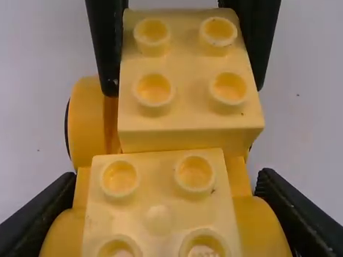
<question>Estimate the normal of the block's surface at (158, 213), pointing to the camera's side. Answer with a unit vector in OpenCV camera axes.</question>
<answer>x=-0.01, y=-0.48, z=-0.87</answer>
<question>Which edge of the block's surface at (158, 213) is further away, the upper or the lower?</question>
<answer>upper</answer>
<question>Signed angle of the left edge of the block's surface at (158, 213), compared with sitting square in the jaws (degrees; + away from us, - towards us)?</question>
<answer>1</answer>
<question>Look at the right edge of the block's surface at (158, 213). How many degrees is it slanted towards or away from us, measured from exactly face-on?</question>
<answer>towards by 3°</answer>
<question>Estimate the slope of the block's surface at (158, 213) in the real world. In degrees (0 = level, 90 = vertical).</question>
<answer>1°</answer>
